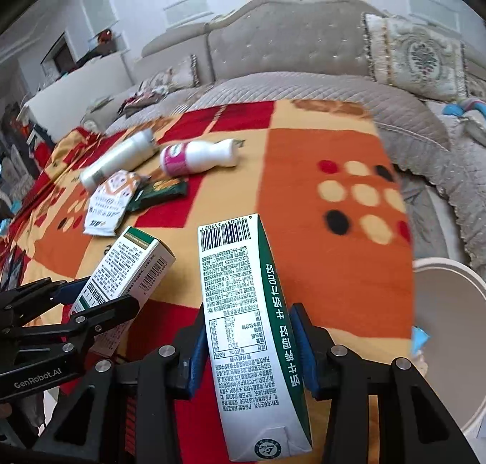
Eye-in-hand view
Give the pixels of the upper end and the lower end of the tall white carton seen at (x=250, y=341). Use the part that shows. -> (x=227, y=218) and (x=276, y=459)
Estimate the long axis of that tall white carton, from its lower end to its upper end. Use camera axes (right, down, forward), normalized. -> [-0.17, -0.79, 0.59]
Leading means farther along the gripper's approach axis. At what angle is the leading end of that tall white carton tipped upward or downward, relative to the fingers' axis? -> 44 degrees up
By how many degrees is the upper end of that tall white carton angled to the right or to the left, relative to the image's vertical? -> 11 degrees left
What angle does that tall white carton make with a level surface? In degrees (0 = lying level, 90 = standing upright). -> 5 degrees
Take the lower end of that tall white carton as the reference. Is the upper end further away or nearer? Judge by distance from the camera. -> further away
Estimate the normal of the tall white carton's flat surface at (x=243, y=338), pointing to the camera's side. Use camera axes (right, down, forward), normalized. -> [-0.22, -0.55, -0.80]
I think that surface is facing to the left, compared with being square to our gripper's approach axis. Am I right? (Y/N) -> Y
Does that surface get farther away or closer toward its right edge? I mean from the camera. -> closer
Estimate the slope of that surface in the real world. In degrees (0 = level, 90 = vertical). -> 5 degrees
